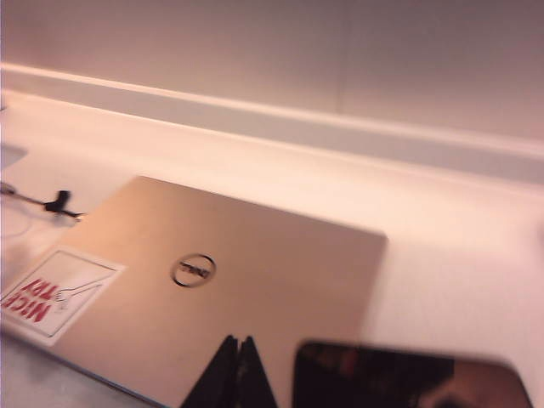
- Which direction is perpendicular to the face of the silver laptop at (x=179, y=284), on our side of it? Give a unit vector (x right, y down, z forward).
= x=-0.06, y=-0.78, z=-0.63
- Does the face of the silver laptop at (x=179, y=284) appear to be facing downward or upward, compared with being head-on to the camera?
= upward
